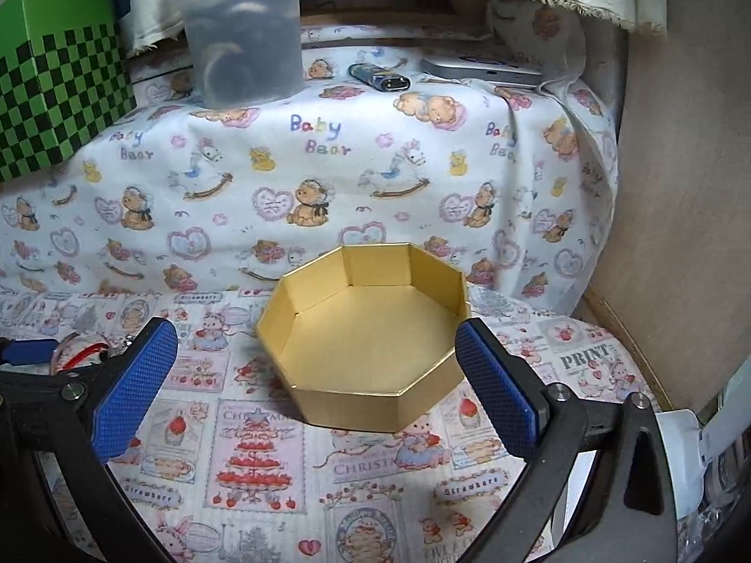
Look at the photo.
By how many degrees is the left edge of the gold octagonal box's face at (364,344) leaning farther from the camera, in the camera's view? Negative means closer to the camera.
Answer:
7
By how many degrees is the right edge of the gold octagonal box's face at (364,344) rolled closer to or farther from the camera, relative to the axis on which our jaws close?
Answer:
11° closer
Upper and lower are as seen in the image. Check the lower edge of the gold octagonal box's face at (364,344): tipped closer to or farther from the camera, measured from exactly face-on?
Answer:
closer
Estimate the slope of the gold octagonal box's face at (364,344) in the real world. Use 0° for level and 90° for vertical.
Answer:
6°
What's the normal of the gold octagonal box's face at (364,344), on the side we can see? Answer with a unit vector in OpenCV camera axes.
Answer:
[-0.09, -0.75, -0.65]
